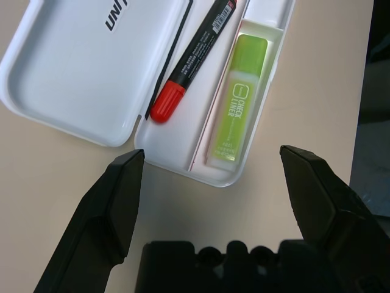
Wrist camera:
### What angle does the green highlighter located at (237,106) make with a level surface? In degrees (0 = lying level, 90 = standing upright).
0 deg

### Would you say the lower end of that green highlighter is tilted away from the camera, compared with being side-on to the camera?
no

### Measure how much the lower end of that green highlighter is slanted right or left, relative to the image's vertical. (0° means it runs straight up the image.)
left by 14 deg

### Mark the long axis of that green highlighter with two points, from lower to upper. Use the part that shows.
(221,168) and (254,36)

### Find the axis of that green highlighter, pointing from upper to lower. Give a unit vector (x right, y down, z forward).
(-0.26, 0.95, -0.17)

